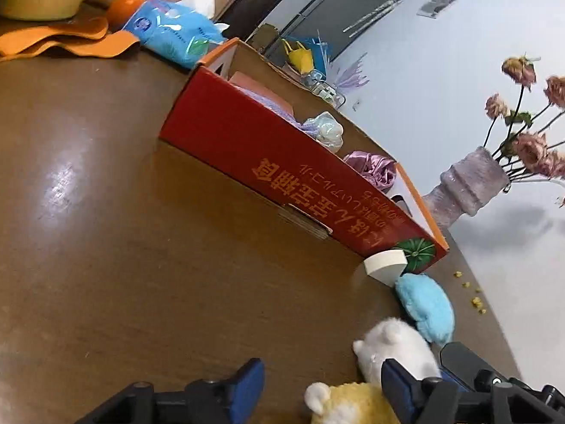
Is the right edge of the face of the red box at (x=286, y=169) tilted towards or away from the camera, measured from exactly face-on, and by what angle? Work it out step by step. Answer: Normal (right, down, forward): x=-0.01, y=0.63, z=-0.78
Result: 0°.
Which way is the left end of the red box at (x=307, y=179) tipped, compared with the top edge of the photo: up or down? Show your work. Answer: Ends: left (x=172, y=104); right (x=436, y=267)
Result: Up.
